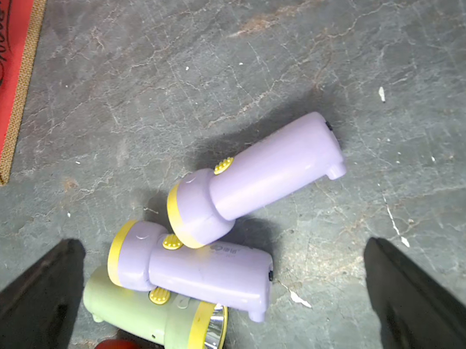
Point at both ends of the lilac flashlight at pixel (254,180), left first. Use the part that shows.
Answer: (171,226) and (334,134)
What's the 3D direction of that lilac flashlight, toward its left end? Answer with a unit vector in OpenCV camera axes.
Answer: (-0.82, 0.43, 0.38)
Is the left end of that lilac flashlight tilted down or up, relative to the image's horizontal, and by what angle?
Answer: 29° down
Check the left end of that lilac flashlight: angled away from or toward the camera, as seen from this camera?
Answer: away from the camera
